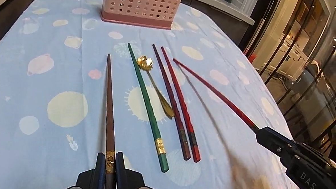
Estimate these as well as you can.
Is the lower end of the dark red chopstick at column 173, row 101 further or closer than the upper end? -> Closer.
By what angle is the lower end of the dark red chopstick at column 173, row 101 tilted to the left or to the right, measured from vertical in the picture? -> To the right by 17°.
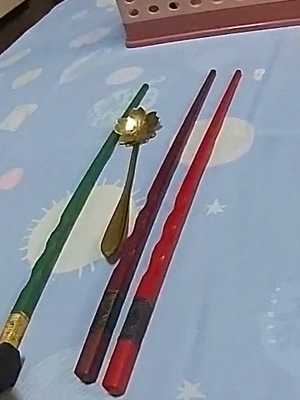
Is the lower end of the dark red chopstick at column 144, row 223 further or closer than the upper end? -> Closer.
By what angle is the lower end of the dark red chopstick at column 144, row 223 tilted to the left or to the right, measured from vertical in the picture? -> To the left by 23°.
